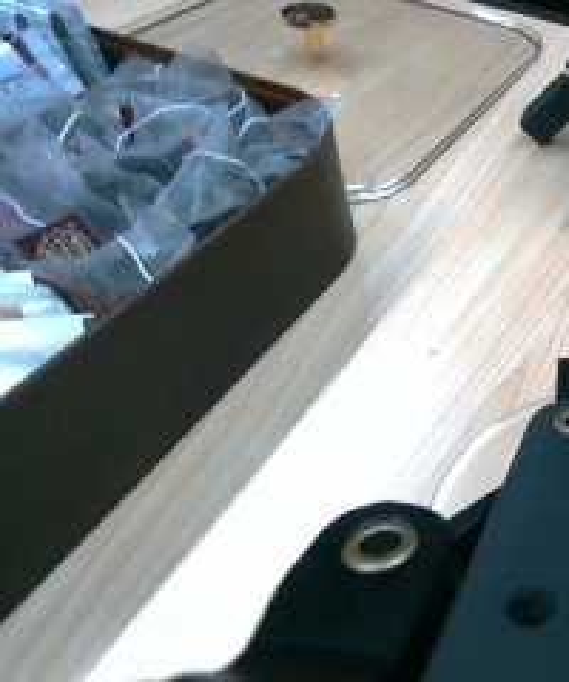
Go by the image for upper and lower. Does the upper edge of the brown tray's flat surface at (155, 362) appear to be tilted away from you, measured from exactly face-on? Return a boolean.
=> False
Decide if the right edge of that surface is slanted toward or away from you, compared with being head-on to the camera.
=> Away from me.
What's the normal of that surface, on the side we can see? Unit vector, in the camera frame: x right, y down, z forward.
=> (0.77, 0.35, -0.53)
